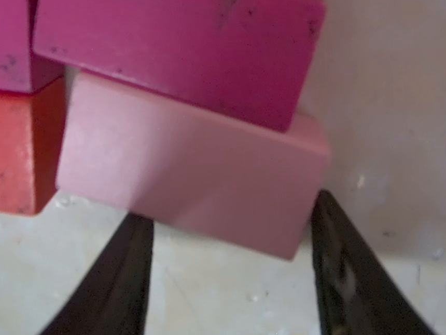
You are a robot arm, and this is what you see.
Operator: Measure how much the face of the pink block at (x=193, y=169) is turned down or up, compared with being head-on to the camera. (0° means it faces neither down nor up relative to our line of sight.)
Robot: Down by 34 deg.
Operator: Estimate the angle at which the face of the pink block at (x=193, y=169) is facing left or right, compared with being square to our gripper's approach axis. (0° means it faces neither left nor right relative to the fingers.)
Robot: Left by 3 deg.
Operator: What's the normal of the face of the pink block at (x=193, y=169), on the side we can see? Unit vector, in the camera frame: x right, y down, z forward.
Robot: x=-0.06, y=0.55, z=-0.83
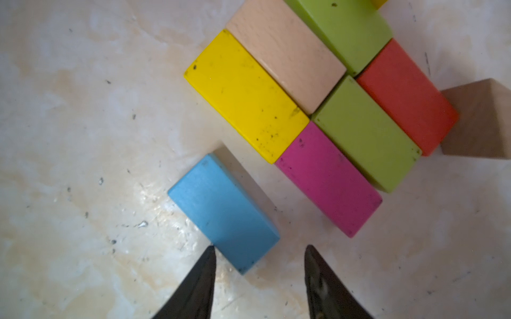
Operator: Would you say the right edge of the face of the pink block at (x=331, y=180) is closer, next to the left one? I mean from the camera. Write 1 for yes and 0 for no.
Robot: 0
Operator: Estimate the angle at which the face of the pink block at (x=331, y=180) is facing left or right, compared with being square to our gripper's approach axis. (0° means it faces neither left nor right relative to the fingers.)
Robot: Right by 8 deg.
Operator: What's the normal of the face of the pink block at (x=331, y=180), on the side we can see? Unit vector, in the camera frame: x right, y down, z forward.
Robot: x=0.11, y=0.07, z=-0.99
